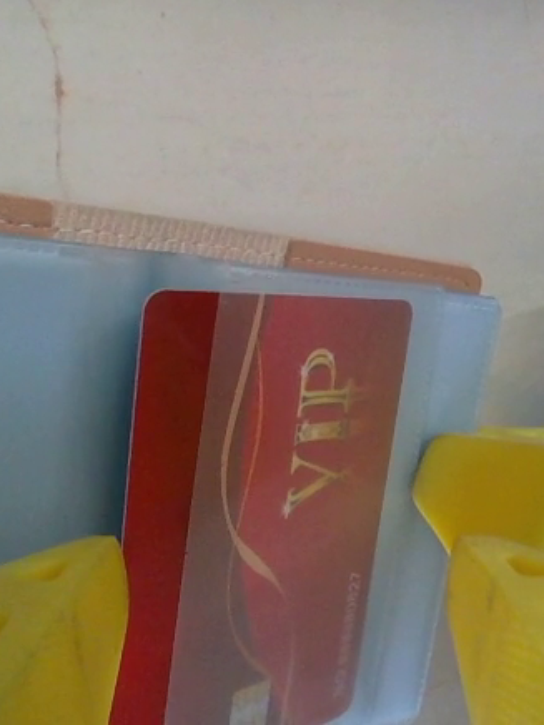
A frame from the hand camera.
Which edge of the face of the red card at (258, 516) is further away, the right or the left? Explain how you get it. Normal (right, down, forward): (0.58, 0.26, -0.77)
Result: The right edge.
